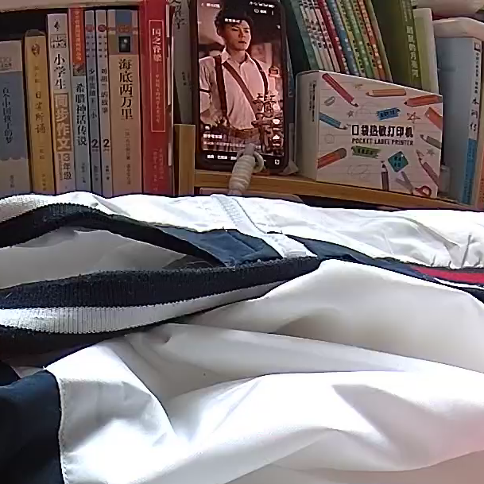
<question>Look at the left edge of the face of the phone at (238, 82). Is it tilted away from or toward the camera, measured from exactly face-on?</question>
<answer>Toward.</answer>
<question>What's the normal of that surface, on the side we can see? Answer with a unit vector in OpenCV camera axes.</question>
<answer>x=0.29, y=0.02, z=-0.96</answer>
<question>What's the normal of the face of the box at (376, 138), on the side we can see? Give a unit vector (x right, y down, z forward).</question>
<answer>x=0.24, y=0.17, z=-0.96</answer>
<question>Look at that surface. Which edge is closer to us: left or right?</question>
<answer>The left edge.</answer>
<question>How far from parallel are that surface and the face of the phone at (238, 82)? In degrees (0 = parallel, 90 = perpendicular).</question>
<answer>10°.</answer>
